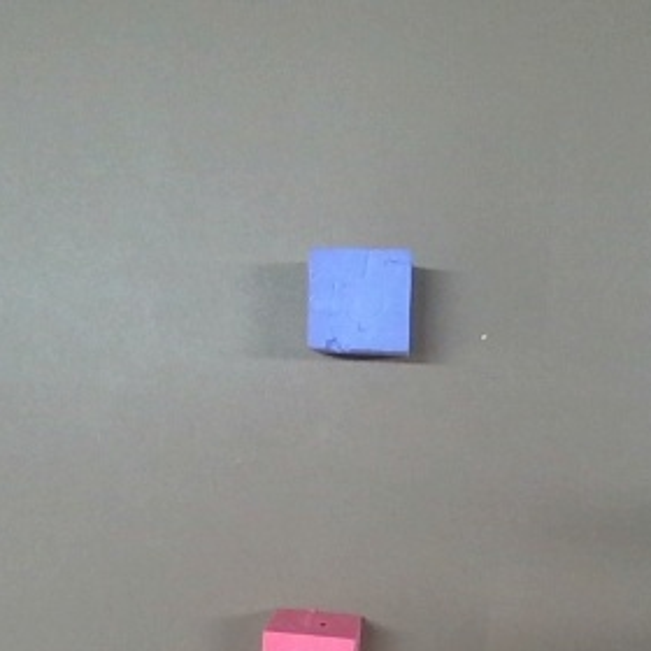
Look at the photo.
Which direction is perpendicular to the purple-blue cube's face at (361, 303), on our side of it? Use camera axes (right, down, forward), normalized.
x=-0.08, y=-0.06, z=-0.99
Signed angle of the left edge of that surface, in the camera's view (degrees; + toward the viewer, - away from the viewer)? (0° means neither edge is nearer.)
-2
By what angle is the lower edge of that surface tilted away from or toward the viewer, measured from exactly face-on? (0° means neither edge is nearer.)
5 deg toward the viewer
